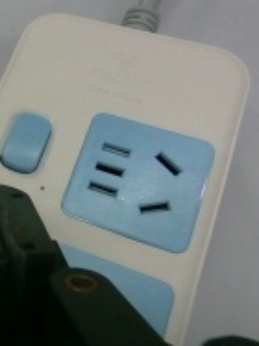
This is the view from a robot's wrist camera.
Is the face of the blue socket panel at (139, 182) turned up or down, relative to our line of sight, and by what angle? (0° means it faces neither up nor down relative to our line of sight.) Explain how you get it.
Normal (right, down, forward): [0.22, -0.36, -0.91]
Result: 21 degrees up
